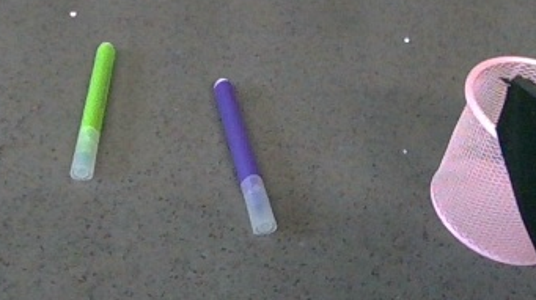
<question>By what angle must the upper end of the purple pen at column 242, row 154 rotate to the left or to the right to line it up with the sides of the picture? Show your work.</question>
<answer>Ends: upper column 219, row 79; lower column 266, row 234
Result: turn it 17 deg right</answer>
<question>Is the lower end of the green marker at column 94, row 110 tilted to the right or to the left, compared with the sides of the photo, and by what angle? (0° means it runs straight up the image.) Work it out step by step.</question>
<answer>Ends: lower column 79, row 180; upper column 108, row 43
Result: 12 deg left</answer>
